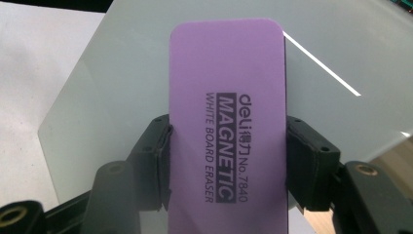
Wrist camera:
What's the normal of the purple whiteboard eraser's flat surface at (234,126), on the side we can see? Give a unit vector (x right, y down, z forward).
x=-0.10, y=-0.03, z=-0.99

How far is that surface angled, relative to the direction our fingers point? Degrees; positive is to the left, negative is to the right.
7

